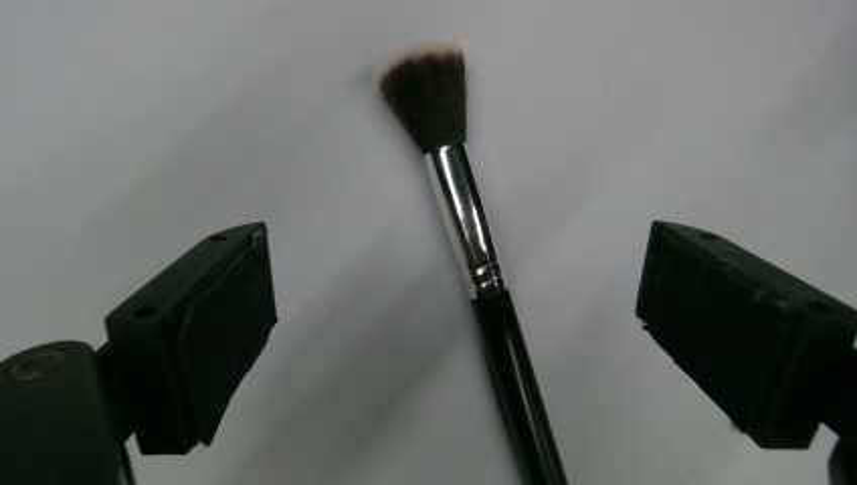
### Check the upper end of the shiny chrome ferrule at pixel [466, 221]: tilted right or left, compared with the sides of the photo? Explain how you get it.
Ends: upper [444, 146]; lower [488, 296]
Result: Left.

